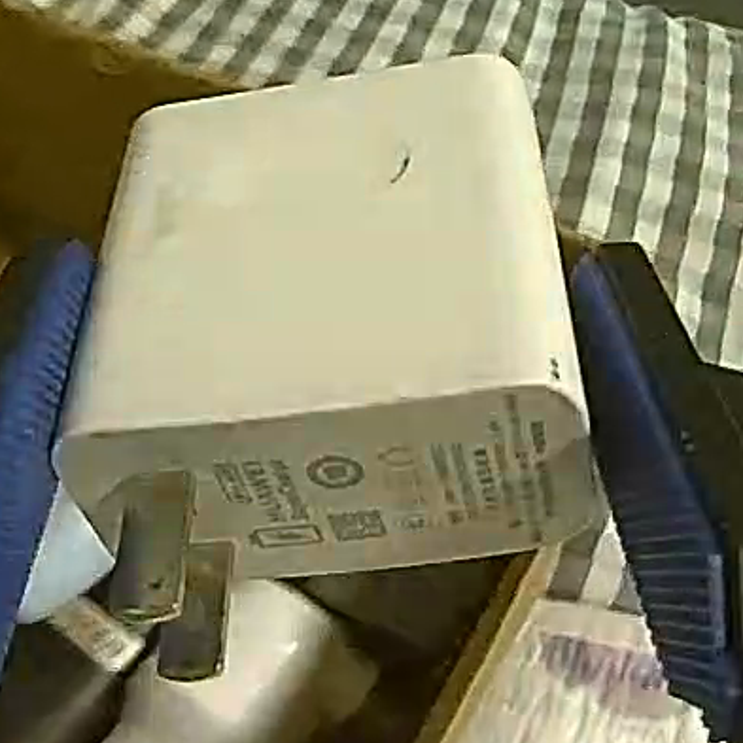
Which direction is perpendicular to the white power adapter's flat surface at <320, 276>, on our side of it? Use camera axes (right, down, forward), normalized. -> x=-0.17, y=-0.60, z=-0.78
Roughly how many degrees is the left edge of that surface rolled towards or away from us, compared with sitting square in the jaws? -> Away by 11°
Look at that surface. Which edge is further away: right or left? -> Left
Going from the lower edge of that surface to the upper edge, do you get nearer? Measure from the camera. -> No
